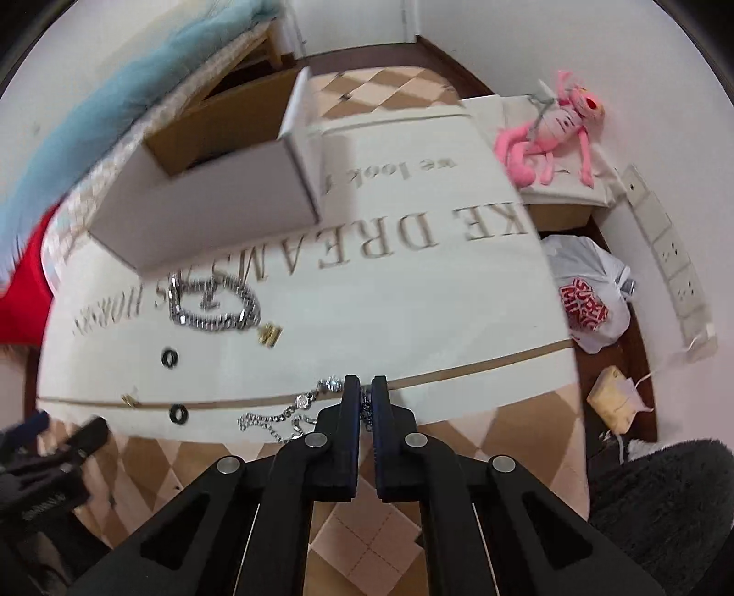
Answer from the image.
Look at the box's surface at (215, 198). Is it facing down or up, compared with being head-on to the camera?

Down.

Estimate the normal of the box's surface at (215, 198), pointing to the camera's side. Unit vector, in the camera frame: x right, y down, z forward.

(0.11, 0.90, -0.42)

